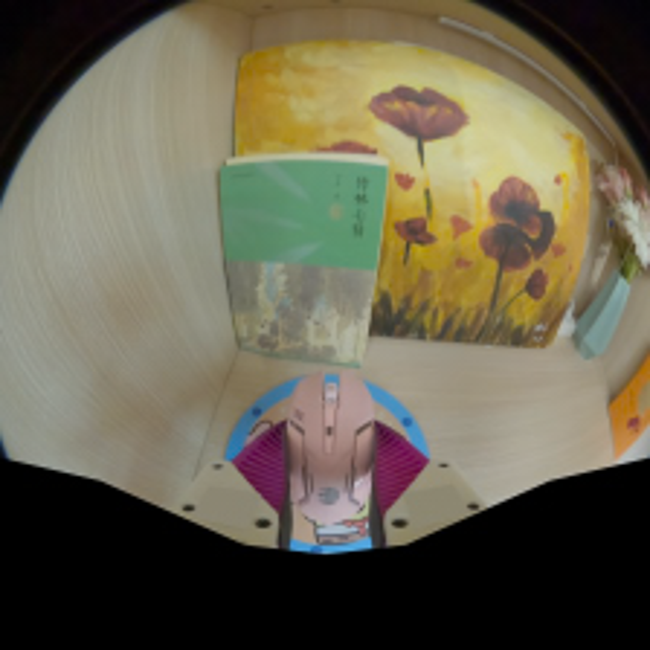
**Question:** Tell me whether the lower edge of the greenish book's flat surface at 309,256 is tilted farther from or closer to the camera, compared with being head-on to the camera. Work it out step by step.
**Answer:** Normal (right, down, forward): [-0.16, 0.54, -0.82]
Result: farther

